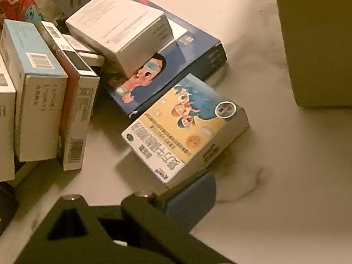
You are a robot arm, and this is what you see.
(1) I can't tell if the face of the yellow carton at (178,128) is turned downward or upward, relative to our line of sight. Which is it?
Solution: Up
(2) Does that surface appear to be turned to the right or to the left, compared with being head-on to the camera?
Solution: Left
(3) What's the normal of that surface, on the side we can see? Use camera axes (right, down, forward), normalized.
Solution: [-0.37, -0.58, -0.73]
